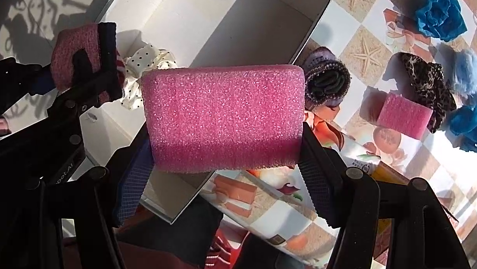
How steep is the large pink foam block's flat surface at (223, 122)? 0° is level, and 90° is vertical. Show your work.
Normal (right, down, forward): [0.04, 0.38, -0.93]
Up: [-0.11, 0.20, -0.97]
Result: 14 deg
